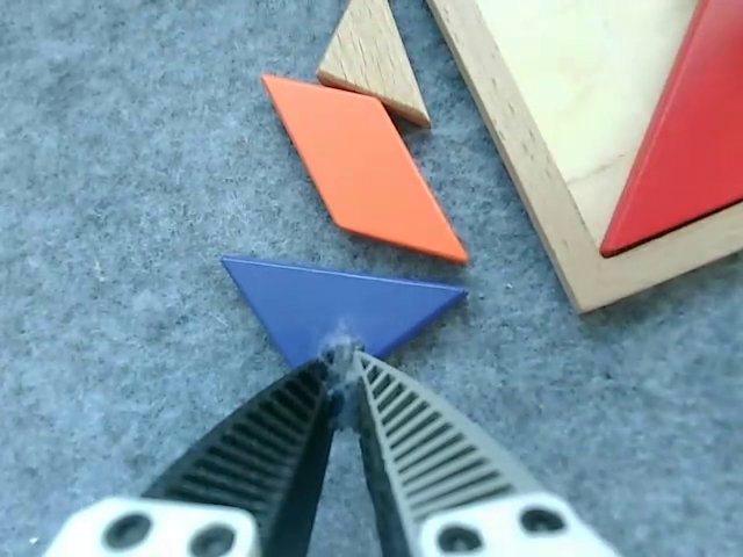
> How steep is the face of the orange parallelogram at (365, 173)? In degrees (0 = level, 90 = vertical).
1°.
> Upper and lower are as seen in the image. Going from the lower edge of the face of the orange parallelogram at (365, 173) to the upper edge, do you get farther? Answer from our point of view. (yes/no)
Yes.
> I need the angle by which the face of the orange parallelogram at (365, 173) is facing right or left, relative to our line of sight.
12° left.
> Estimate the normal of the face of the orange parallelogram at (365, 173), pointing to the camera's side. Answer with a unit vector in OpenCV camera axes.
(-0.19, -0.09, -0.98)
